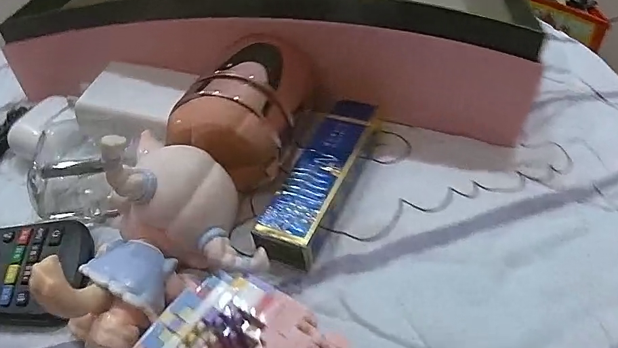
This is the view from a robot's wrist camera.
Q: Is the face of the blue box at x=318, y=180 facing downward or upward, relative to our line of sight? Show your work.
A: Normal (right, down, forward): [-0.04, -0.69, -0.72]
Result: Upward.
